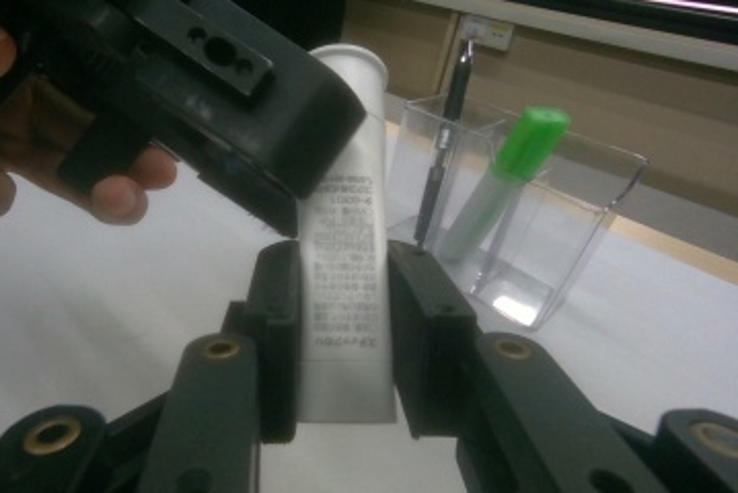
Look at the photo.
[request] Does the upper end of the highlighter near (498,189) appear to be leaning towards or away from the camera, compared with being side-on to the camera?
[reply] towards
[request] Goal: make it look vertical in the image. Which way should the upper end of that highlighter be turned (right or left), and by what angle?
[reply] turn it 34 deg left
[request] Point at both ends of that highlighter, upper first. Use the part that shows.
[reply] (554,107) and (448,263)
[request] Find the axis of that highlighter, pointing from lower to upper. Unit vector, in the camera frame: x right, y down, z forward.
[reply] [0.35, -0.71, -0.61]
